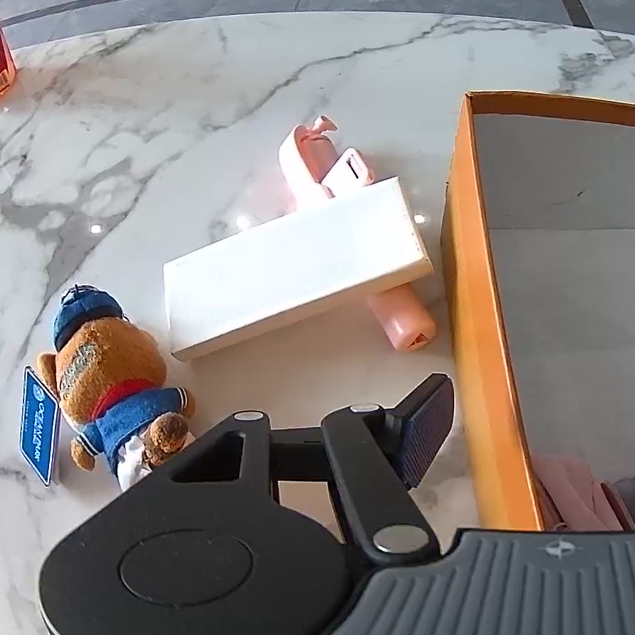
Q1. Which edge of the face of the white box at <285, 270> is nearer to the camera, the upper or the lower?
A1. Lower.

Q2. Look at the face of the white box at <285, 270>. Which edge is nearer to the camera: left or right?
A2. Right.

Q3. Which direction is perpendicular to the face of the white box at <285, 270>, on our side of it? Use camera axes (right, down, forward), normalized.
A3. (-0.32, -0.34, -0.88)

